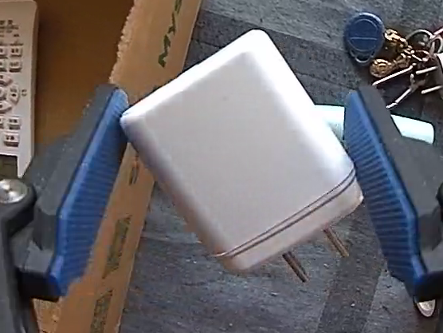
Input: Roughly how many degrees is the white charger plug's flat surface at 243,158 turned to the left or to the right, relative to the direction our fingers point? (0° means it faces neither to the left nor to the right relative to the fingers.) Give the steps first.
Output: Normal (right, down, forward): [-0.06, 0.20, -0.98]
Fingers: [0.03, -0.61, 0.79]
Result: 1 degree left
